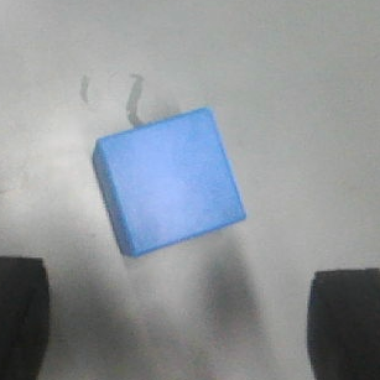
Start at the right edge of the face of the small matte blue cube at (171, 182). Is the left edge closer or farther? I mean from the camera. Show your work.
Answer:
Normal (right, down, forward): (0.19, -0.10, -0.98)
Result: Closer
